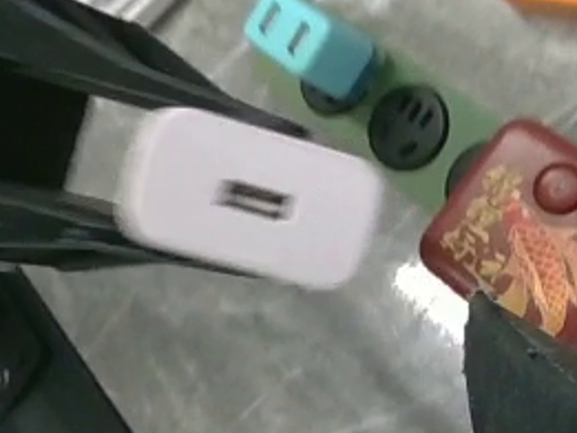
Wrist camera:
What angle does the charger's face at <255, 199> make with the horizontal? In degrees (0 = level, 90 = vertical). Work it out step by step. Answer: Normal (right, down, forward): (0.15, 0.04, -0.99)
Up: (-0.58, -0.12, -0.81)
Result: 45 degrees
